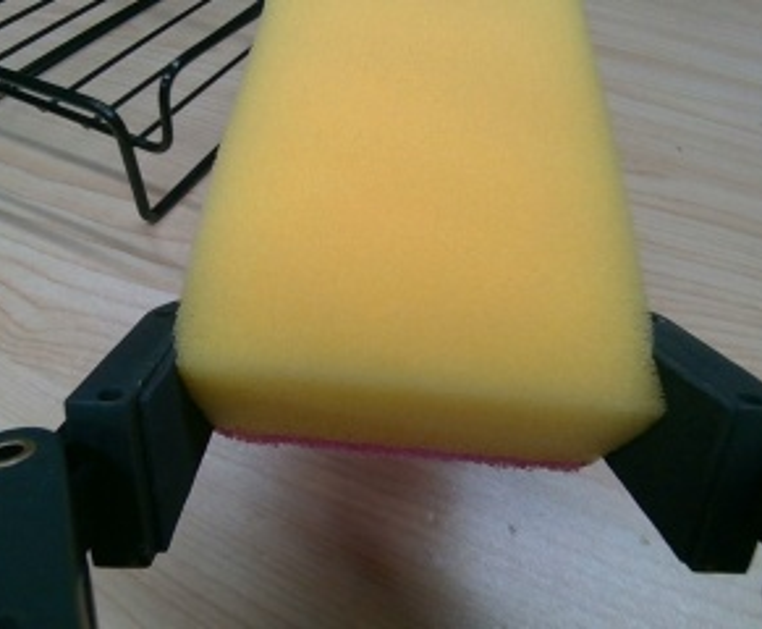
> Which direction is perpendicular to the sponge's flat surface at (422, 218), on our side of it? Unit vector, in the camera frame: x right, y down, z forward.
(0.07, -0.44, -0.90)
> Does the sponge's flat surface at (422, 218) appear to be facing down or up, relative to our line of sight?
up
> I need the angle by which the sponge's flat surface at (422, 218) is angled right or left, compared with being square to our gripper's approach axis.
right by 1 degree
